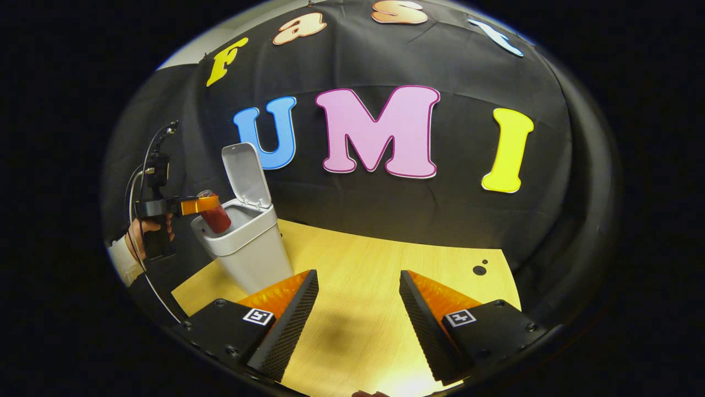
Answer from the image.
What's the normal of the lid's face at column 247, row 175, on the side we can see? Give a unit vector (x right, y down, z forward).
x=-0.38, y=0.46, z=-0.80
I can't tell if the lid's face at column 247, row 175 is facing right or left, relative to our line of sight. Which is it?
Left
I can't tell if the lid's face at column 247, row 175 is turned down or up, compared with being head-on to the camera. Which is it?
Down
